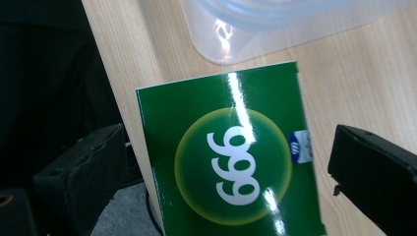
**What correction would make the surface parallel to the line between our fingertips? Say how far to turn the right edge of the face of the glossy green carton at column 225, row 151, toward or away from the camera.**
turn it toward the camera by 2°

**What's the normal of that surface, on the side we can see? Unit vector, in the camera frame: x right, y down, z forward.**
(0.04, 0.01, -1.00)

